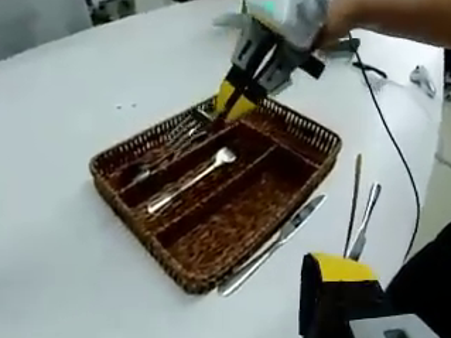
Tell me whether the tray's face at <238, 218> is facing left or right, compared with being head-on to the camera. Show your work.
Normal (right, down, forward): x=0.10, y=-0.69, z=-0.72
Result: right

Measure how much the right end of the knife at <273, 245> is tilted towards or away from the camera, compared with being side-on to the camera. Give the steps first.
Ends: right <321, 192>; left <219, 293>
Axis, left to right (right, down, forward): x=0.68, y=-0.47, z=0.56
Result: 34 deg away from the camera

